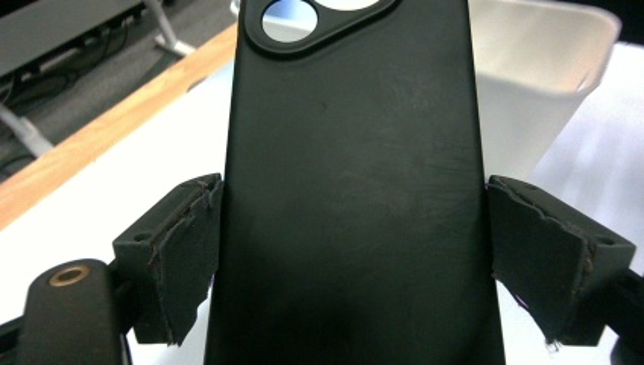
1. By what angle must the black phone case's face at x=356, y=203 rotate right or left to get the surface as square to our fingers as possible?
Turn it 1 degree left
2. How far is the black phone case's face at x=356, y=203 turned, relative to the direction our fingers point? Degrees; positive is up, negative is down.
28
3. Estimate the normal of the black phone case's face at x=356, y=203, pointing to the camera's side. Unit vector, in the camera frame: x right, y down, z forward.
[0.02, -0.18, -0.98]
